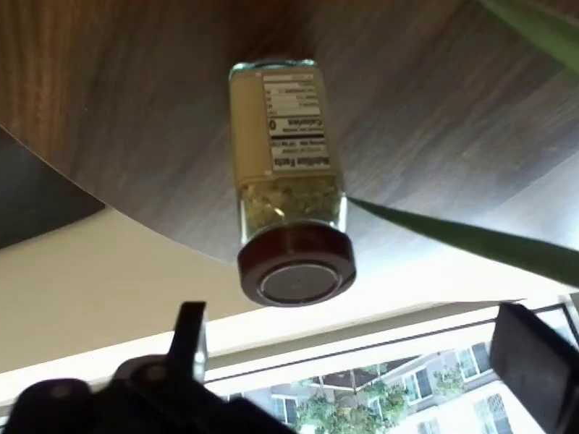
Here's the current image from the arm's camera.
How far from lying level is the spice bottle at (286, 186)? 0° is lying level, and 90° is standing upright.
84 deg

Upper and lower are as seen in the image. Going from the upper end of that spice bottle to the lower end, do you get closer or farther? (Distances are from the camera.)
closer

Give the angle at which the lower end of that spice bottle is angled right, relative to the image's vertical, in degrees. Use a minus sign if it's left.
7

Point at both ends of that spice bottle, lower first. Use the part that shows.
(301, 305) and (271, 59)

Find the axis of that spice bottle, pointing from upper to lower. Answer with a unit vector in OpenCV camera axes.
[0.10, 0.87, -0.49]

